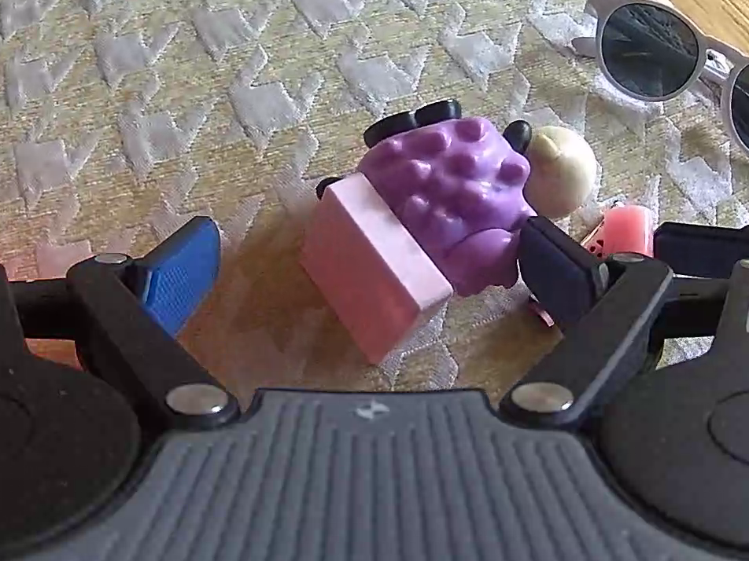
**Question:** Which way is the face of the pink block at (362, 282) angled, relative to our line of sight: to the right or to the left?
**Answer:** left

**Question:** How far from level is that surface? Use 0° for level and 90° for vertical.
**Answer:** 72 degrees

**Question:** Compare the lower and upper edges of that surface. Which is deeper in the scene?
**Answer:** lower

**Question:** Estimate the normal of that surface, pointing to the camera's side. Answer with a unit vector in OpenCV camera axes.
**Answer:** [-0.74, 0.42, -0.53]

